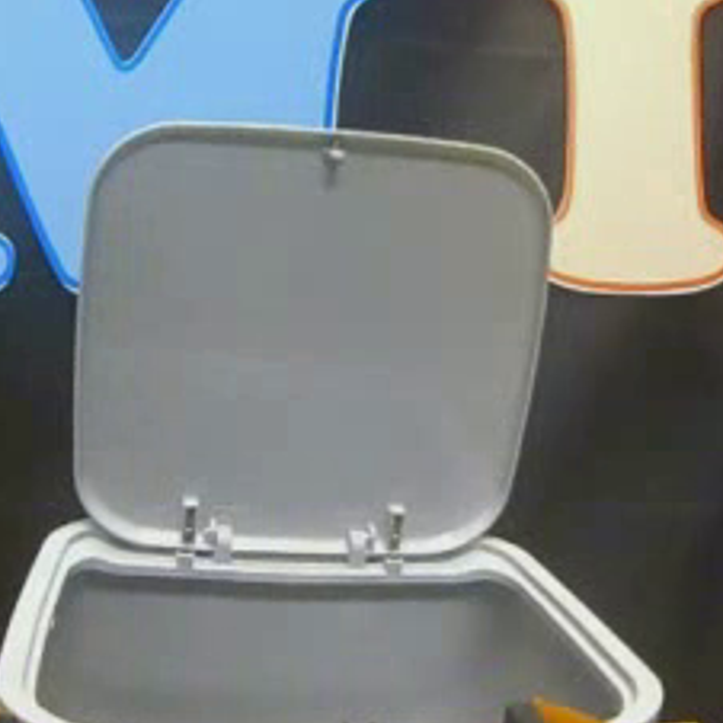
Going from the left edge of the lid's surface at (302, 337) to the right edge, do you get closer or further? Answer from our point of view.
further

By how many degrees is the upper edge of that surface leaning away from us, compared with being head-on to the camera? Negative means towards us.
-16

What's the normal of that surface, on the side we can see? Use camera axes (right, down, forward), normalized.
x=0.25, y=0.29, z=-0.93

